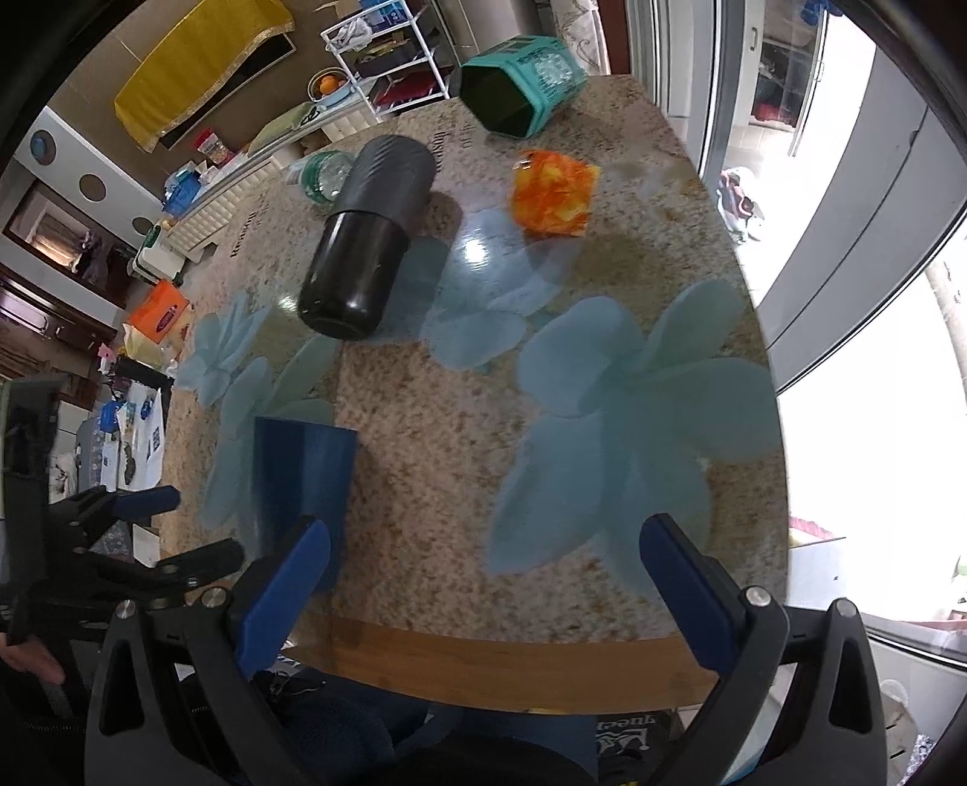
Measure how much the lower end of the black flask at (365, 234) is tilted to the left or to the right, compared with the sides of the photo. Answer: left by 21 degrees
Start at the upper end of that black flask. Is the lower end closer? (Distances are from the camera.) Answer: yes
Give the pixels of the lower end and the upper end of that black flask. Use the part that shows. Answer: (332, 336) and (408, 137)
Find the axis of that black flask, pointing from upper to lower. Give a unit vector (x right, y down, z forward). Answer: [-0.21, 0.97, -0.12]
